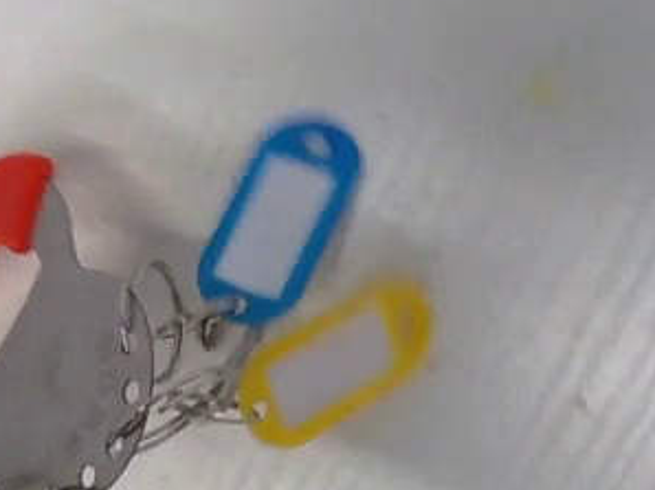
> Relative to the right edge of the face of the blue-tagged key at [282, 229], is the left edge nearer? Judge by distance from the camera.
no
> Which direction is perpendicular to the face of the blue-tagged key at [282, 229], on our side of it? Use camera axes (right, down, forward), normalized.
(-0.16, 0.03, -0.99)
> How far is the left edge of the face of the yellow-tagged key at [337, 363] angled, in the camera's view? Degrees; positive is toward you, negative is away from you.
-8
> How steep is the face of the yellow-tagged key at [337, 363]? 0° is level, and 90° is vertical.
0 degrees
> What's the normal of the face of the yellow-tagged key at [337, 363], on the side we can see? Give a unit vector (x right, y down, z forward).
(-0.15, 0.04, -0.99)
